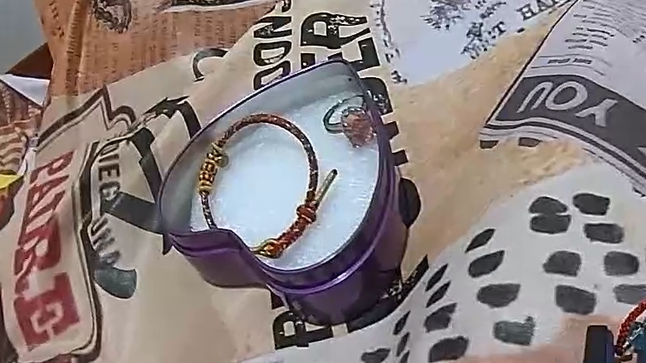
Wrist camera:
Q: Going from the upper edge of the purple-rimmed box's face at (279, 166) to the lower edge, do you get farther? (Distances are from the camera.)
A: no
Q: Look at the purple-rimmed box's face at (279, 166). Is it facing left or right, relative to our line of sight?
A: left
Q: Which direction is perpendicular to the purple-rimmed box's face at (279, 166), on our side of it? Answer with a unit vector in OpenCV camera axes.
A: x=-0.34, y=-0.63, z=-0.70
